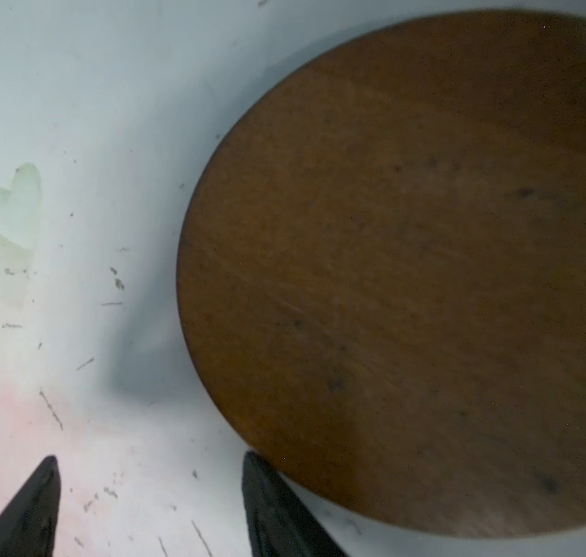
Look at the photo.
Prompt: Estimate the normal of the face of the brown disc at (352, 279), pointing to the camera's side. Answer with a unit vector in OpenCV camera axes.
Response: x=0.06, y=0.01, z=-1.00

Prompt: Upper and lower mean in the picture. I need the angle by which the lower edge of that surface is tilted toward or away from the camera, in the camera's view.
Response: 1 deg away

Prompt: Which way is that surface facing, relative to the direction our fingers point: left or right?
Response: Left

